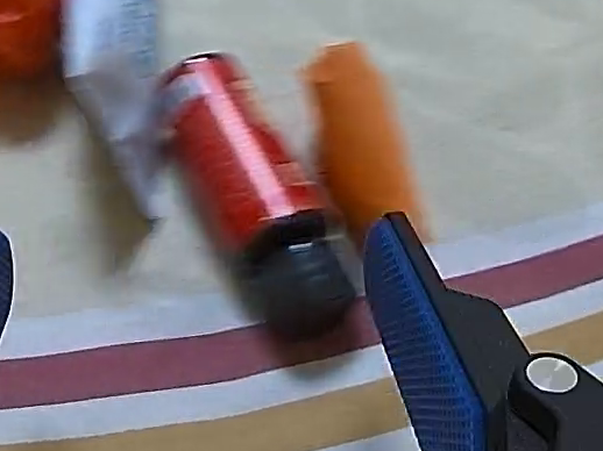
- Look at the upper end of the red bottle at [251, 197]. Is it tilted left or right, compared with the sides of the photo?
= left
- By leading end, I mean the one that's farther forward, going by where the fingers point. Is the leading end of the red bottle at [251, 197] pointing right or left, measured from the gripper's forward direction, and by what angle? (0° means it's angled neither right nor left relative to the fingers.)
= 26 degrees left
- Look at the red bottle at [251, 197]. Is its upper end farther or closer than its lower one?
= farther
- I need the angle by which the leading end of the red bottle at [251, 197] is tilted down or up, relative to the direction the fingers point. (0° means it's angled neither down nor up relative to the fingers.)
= 34 degrees up
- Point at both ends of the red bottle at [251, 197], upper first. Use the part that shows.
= [181, 62] and [321, 331]
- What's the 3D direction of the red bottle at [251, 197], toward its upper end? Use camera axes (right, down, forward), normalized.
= x=-0.45, y=-0.82, z=0.35
